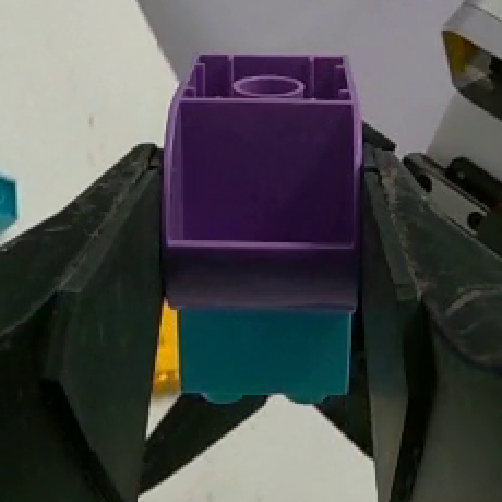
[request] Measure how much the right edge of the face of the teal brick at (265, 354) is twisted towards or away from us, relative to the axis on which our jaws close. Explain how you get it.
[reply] Normal (right, down, forward): (-0.03, 0.57, -0.82)
Line between the fingertips: (1.00, 0.01, -0.06)
Result: Away by 1 degree.
